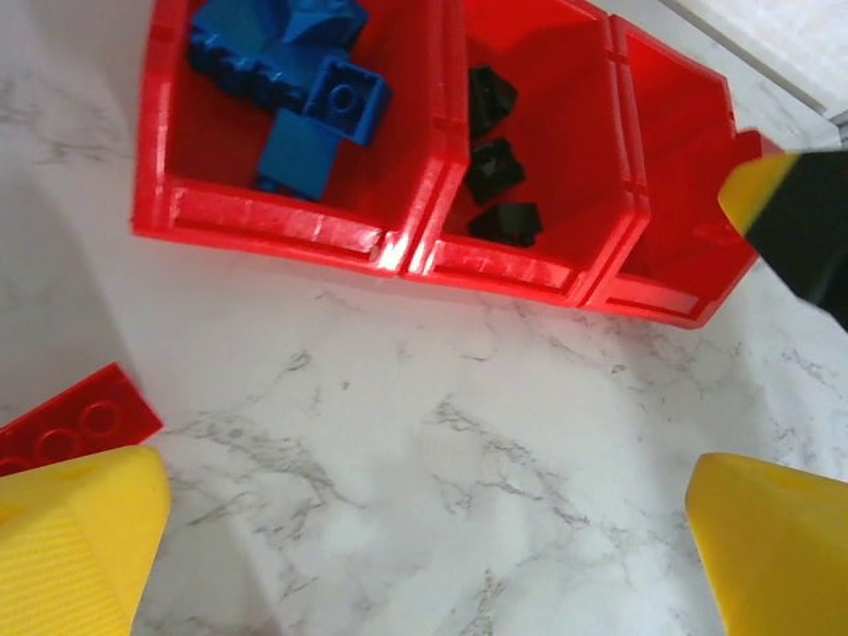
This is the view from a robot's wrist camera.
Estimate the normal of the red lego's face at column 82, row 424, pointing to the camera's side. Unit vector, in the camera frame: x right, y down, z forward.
(0.46, -0.22, -0.86)
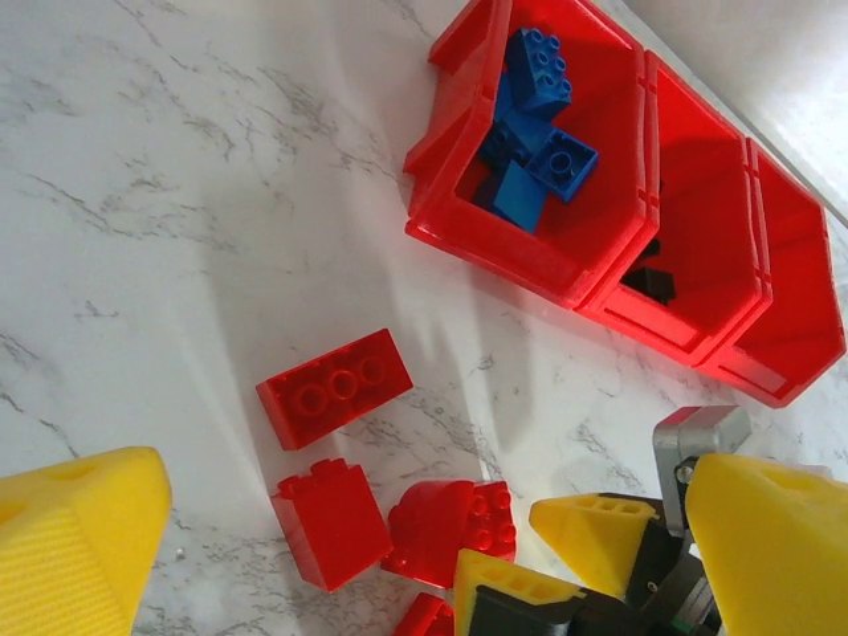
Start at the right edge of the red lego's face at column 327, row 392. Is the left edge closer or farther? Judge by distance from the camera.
Closer
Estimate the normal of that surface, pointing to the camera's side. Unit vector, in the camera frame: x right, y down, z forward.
(0.54, -0.26, -0.80)
